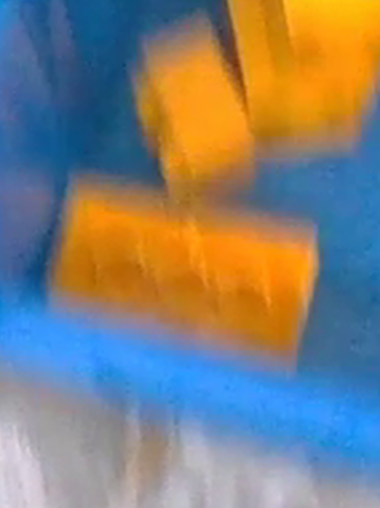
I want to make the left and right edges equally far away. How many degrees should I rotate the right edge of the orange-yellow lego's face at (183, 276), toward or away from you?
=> 0°
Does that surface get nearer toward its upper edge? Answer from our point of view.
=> No
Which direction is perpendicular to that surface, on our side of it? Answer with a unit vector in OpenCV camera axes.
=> (0.01, -0.22, -0.98)
